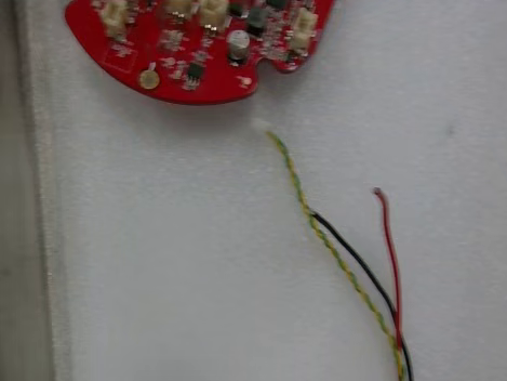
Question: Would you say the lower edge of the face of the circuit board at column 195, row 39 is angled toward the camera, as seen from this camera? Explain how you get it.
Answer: Normal (right, down, forward): x=0.03, y=-0.14, z=-0.99
Result: yes

